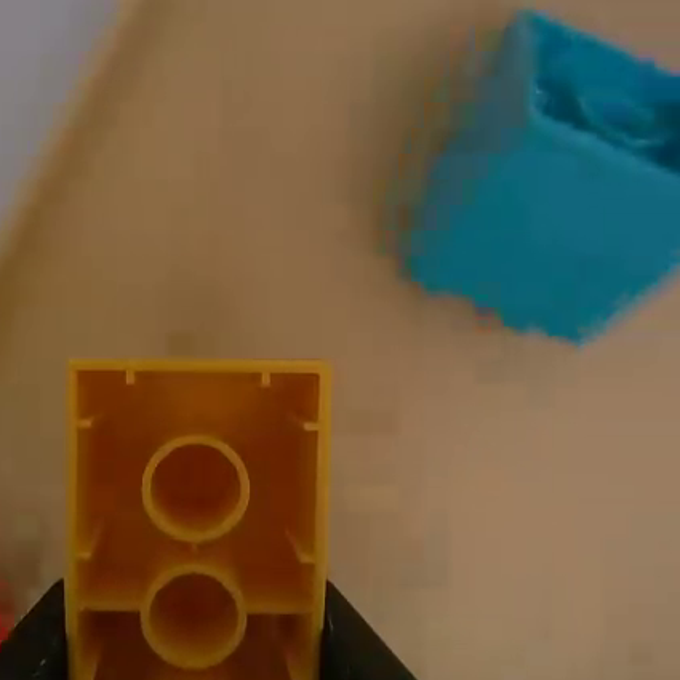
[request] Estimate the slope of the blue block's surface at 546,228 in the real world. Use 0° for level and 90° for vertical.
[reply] 45°
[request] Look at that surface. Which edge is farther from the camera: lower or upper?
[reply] lower
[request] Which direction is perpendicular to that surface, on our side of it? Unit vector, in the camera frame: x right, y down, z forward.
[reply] x=-0.16, y=0.71, z=-0.69
